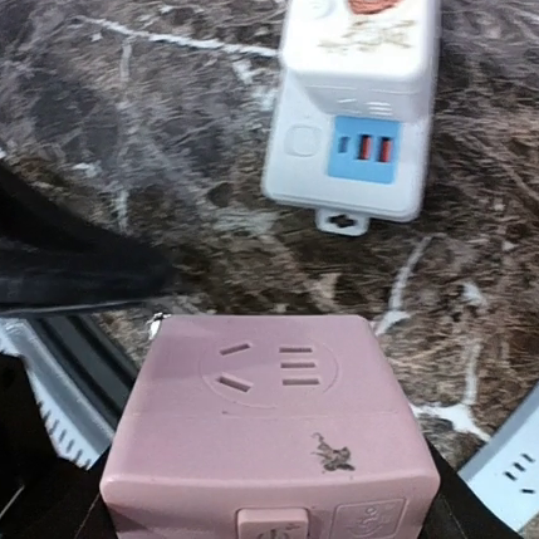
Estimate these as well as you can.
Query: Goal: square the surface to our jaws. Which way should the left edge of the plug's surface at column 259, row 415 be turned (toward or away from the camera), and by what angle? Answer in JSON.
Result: {"turn": "away", "degrees": 2}
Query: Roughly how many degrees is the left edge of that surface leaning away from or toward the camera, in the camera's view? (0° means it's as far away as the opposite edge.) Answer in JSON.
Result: {"direction": "toward", "degrees": 1}
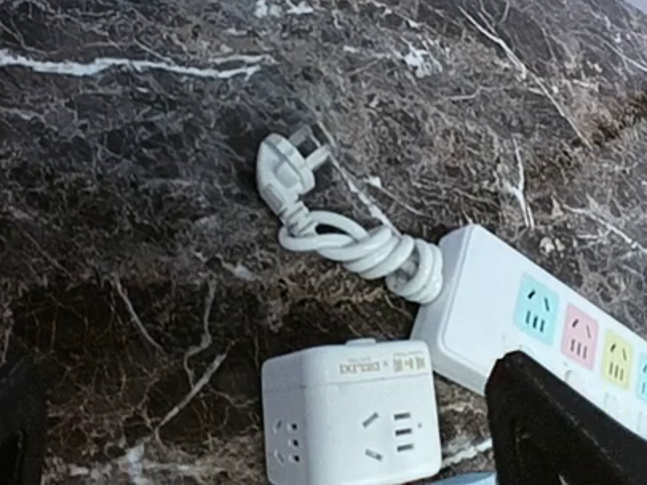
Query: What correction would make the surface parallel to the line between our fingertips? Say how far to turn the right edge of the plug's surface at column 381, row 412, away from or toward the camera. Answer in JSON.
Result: {"turn": "toward", "degrees": 22}
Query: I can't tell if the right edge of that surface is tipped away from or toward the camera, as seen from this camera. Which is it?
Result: away
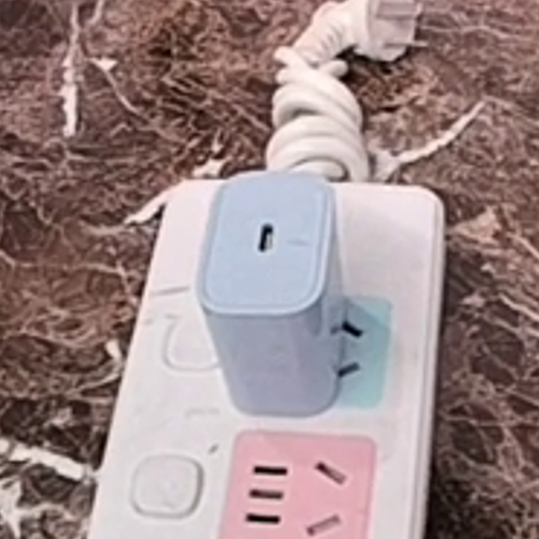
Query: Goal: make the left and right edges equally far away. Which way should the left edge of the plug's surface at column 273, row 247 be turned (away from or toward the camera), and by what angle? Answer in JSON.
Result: {"turn": "toward", "degrees": 10}
